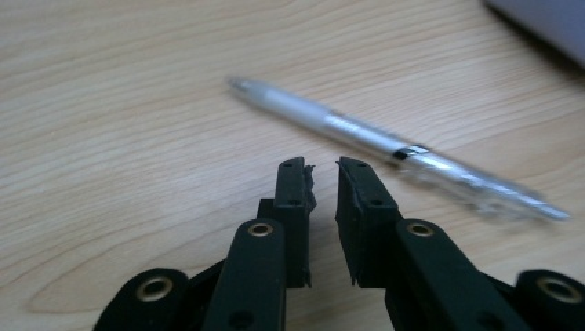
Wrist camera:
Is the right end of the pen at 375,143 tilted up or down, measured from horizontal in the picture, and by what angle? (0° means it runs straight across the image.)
Down by 24 degrees
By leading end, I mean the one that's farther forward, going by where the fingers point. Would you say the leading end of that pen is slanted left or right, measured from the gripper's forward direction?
Left
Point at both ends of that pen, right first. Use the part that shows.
562,225 and 227,78
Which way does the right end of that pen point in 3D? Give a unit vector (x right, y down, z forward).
x=0.89, y=0.42, z=-0.18
